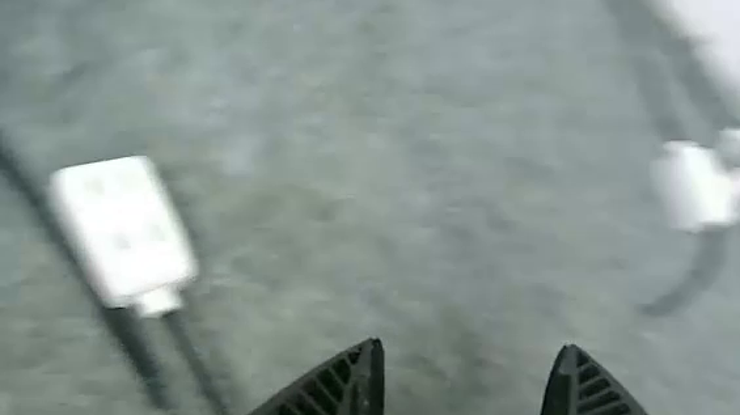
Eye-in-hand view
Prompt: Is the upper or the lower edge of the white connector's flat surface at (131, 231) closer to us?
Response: the lower edge

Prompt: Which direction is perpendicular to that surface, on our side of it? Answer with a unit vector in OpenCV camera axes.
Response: [0.43, -0.33, -0.84]

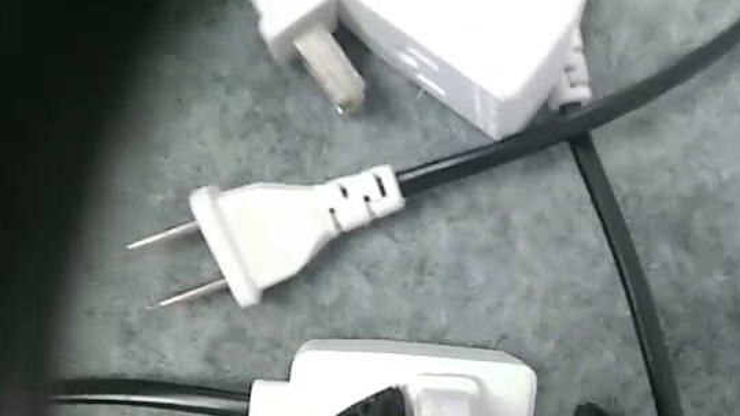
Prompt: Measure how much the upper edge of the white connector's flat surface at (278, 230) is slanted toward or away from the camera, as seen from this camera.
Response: 6° toward the camera

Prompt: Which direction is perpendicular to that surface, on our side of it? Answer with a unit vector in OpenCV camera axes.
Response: [0.03, 0.07, -1.00]

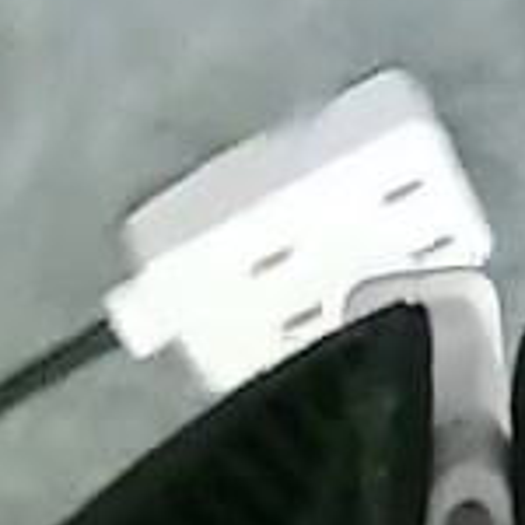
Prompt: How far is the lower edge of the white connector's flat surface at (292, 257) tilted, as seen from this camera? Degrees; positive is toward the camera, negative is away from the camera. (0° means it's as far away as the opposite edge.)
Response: -31

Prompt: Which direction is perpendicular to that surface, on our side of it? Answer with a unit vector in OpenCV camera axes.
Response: [0.15, 0.51, -0.85]

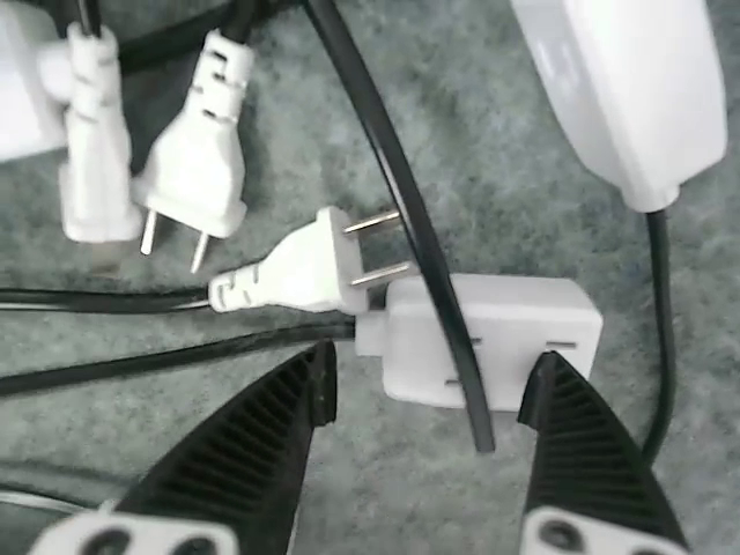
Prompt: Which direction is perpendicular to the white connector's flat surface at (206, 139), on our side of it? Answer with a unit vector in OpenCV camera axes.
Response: [0.16, 0.32, -0.93]

